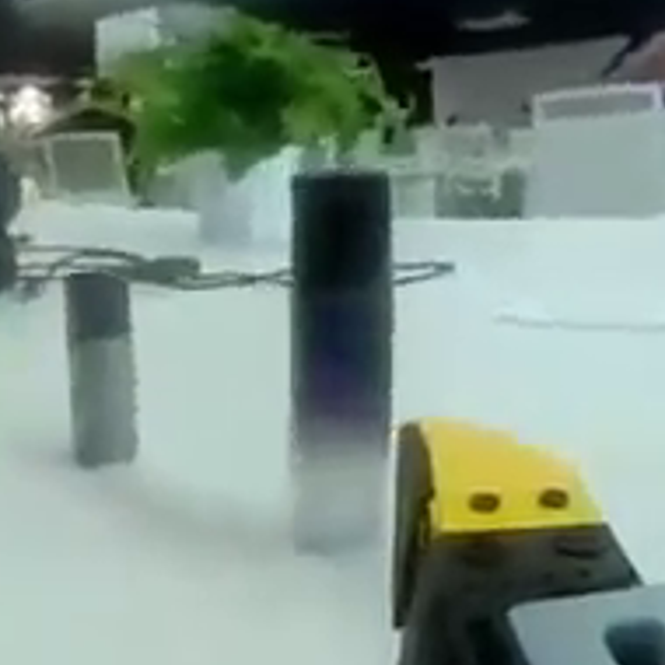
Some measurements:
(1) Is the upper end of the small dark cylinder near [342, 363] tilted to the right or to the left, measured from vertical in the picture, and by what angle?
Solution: 2 deg right
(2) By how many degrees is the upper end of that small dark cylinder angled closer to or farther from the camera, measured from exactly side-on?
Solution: 17 deg closer
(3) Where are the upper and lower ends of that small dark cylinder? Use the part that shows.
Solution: [345, 172] and [331, 551]
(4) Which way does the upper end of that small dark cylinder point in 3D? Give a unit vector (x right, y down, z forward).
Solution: (0.01, -0.97, -0.23)
